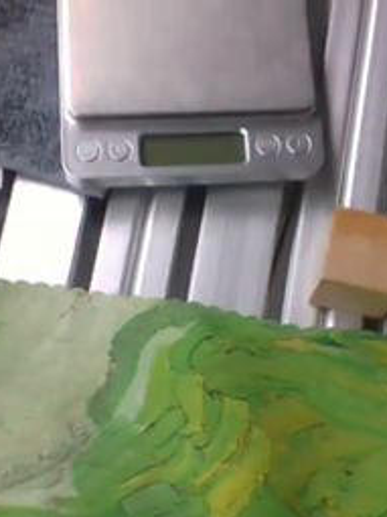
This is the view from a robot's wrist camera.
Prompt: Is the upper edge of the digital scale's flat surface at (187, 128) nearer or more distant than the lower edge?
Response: More distant.

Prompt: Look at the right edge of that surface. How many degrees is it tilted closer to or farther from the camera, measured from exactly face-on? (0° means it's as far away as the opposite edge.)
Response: Farther from the camera by 4 degrees.

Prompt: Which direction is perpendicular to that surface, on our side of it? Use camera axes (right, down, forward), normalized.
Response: x=0.08, y=-0.21, z=-0.97

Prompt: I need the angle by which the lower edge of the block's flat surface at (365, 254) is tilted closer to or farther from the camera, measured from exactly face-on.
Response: Closer to the camera by 20 degrees.

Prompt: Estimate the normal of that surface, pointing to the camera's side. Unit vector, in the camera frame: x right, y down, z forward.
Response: x=0.01, y=-0.34, z=-0.94

